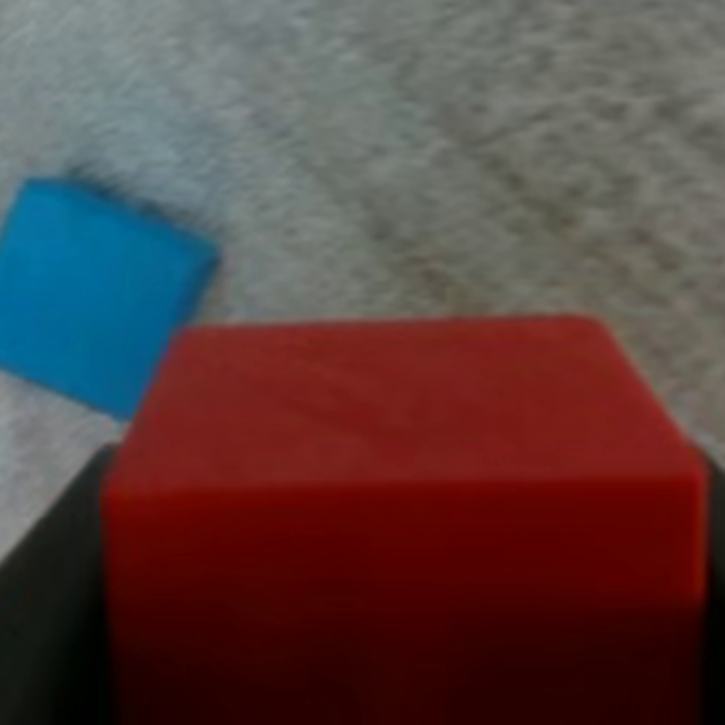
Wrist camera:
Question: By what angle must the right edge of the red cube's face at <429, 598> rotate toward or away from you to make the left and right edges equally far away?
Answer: turn it toward me by 6°

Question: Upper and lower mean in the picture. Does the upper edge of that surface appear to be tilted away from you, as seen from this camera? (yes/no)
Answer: no

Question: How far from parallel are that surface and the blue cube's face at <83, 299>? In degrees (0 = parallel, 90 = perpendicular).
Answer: 8°

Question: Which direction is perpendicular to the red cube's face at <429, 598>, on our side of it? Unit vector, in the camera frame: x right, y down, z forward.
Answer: [0.05, 0.24, -0.97]

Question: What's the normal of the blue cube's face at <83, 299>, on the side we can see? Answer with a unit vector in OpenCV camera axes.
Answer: [0.05, 0.11, -0.99]

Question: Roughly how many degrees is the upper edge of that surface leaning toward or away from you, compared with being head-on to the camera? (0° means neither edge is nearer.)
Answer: toward by 4°

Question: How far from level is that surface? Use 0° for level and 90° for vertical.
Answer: 3°

